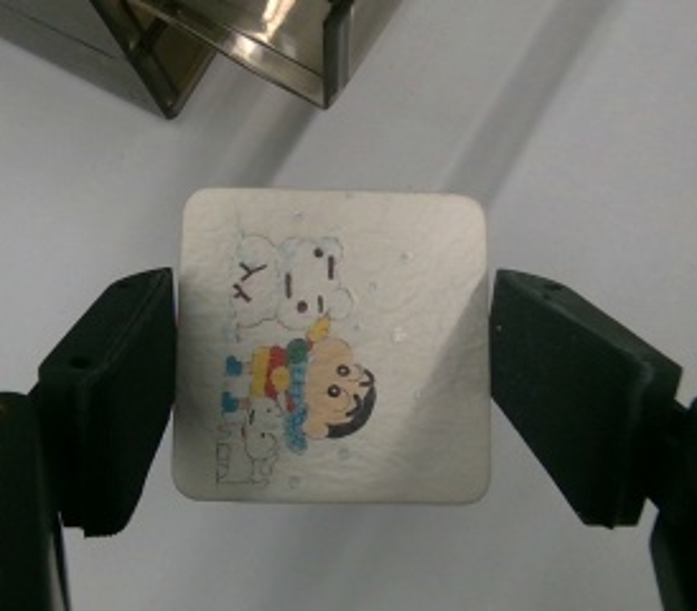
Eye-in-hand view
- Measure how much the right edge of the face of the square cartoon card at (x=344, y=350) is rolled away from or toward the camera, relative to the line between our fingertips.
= 0 deg
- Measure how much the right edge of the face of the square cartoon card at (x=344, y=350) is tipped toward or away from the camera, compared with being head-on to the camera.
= away by 5 deg
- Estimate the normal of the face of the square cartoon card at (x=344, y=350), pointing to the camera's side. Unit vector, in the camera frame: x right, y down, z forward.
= (0.09, -0.10, -0.99)
